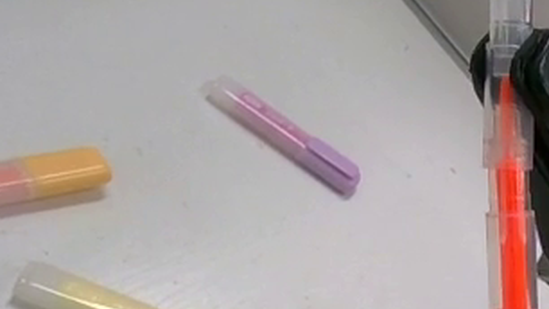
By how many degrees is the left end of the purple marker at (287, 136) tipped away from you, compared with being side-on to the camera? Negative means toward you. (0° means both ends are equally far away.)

10

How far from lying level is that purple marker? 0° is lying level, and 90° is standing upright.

2 degrees

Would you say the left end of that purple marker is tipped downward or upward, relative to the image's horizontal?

up

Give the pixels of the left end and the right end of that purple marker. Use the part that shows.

(209, 81) and (357, 186)

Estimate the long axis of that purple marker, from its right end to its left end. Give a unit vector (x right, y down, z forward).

(-0.81, -0.56, 0.17)

